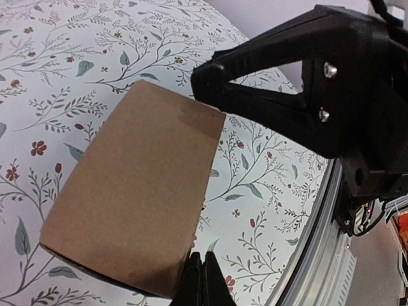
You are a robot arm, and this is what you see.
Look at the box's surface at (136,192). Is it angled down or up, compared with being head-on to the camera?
up
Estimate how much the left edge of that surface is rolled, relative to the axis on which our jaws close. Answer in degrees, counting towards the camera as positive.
20
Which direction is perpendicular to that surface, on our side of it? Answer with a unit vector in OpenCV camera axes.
x=0.34, y=-0.52, z=-0.78
